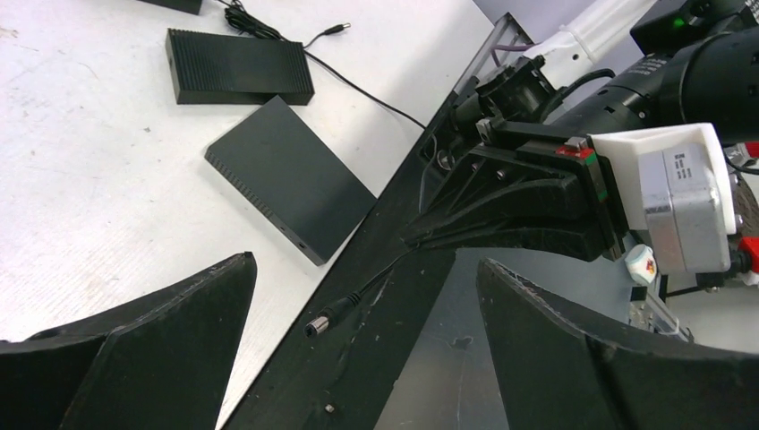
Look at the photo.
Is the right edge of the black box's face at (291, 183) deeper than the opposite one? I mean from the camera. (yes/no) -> Yes
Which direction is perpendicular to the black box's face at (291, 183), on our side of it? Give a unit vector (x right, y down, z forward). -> x=0.50, y=-0.24, z=-0.83
